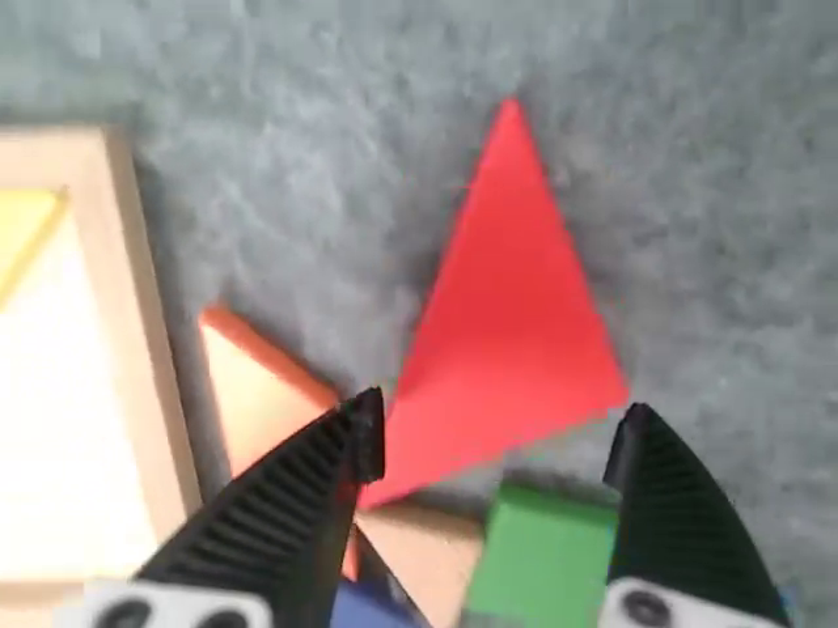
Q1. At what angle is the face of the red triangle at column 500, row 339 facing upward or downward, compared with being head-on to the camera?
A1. Down by 24 deg.

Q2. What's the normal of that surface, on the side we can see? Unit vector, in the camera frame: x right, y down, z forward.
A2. [-0.04, 0.37, -0.93]

